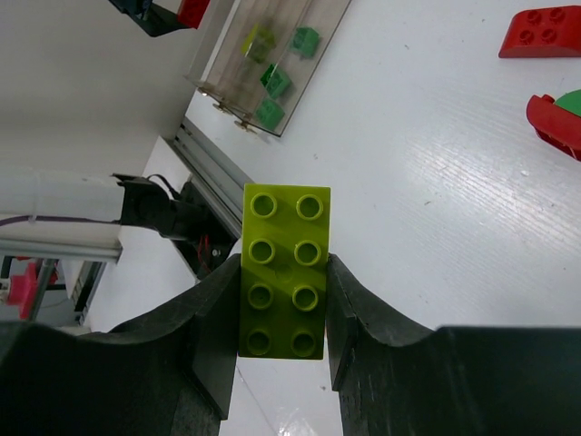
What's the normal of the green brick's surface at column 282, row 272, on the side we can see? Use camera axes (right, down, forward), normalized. x=-0.01, y=-0.07, z=-1.00
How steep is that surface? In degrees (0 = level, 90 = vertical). 44°.
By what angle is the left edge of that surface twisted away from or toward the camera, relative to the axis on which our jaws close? Toward by 1°.
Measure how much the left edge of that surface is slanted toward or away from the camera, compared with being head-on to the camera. Away by 2°.
